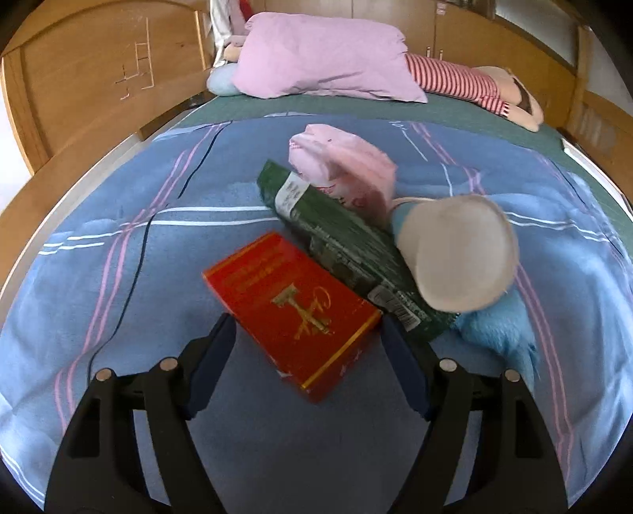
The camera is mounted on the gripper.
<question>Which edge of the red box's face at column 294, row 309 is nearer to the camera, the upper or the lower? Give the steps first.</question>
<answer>Normal (right, down, forward): (0.00, -0.66, -0.75)
Result: Lower</answer>
